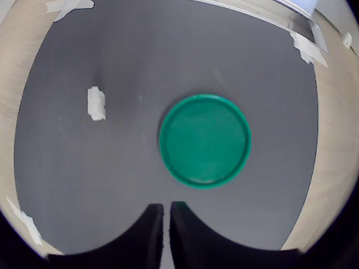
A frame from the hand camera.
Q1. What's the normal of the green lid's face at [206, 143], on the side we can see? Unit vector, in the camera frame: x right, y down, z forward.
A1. x=0.08, y=-0.13, z=-0.99

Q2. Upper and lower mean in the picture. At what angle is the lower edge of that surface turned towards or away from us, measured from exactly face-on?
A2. Towards by 5°

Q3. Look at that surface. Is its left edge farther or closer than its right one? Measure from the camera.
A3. Closer

